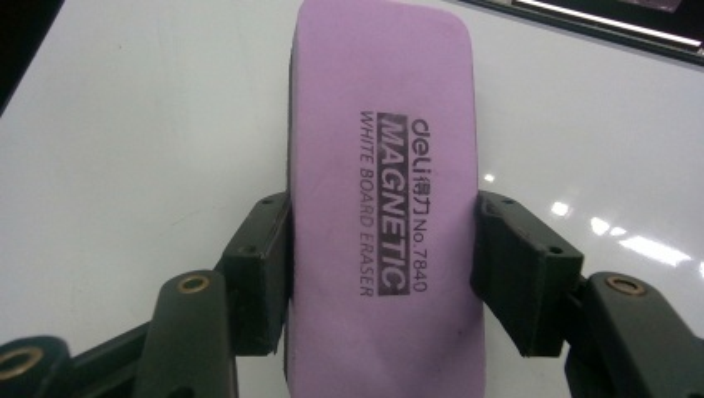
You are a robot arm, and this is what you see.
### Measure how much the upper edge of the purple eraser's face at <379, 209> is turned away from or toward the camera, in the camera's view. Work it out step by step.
Normal (right, down, forward): x=0.15, y=-0.06, z=-0.99
Result: 2° away

